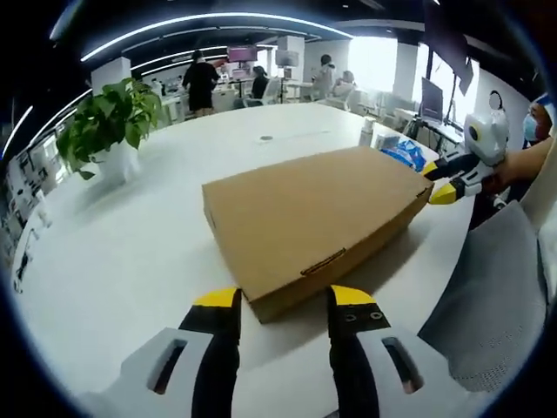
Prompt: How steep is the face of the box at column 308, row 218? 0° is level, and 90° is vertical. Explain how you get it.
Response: Normal (right, down, forward): x=0.01, y=-0.75, z=-0.67
Up: x=-0.01, y=-0.74, z=-0.67
Result: 1 deg

